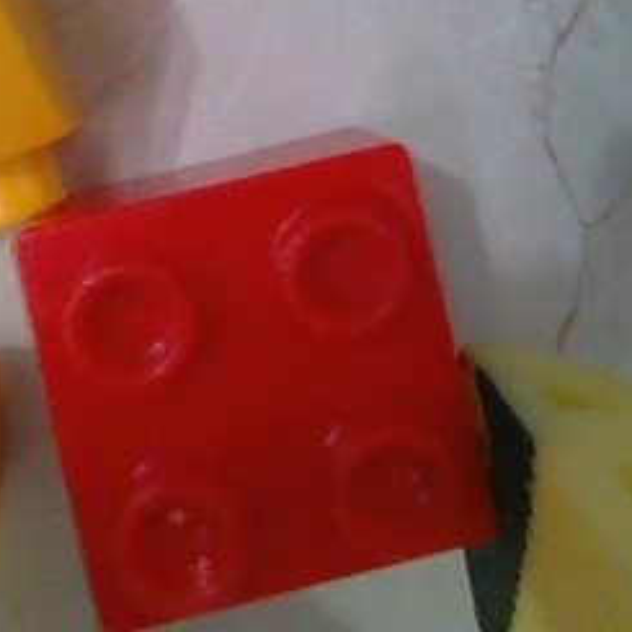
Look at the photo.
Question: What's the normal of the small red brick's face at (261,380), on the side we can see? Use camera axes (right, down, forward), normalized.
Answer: x=0.14, y=0.22, z=-0.97

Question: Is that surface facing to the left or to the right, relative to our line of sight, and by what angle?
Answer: 5 deg right

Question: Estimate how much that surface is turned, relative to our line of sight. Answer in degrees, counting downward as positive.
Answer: 16

